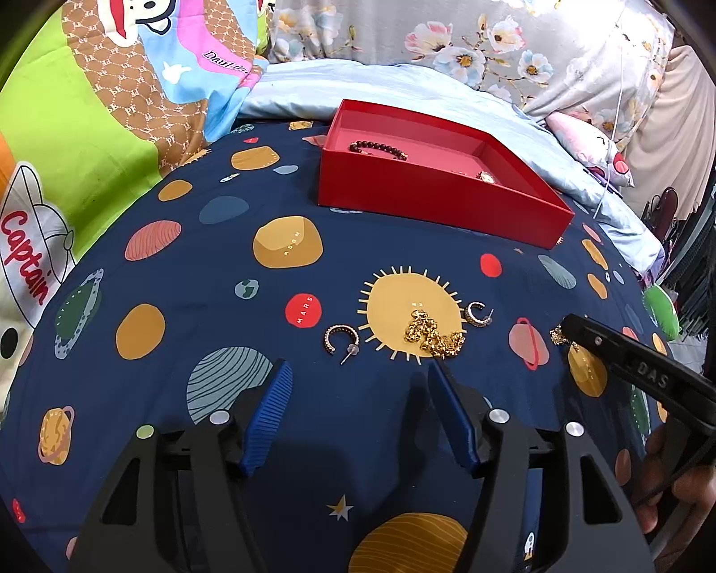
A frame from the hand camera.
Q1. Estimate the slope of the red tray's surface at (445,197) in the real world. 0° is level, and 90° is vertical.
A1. 90 degrees

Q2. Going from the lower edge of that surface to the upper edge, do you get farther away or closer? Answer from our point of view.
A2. closer

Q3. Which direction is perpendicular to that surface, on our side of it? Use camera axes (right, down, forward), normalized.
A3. [-0.02, 0.75, -0.66]

